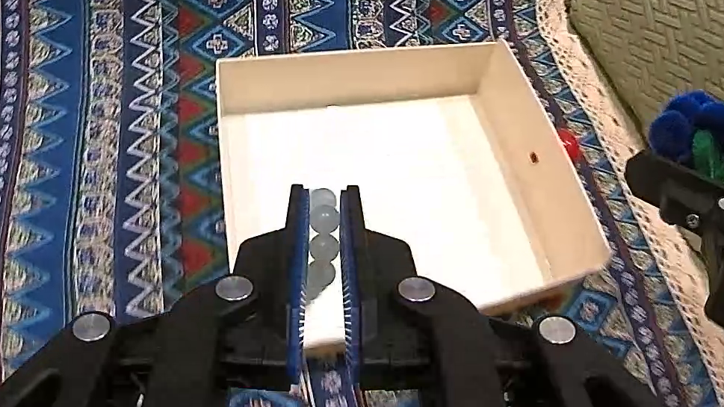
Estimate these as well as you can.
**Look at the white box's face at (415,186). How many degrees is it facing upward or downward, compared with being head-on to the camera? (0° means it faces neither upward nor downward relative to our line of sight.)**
upward by 29°

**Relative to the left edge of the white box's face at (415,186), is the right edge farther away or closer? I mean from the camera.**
farther away

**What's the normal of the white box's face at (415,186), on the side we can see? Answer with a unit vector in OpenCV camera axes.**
x=0.16, y=-0.44, z=-0.88

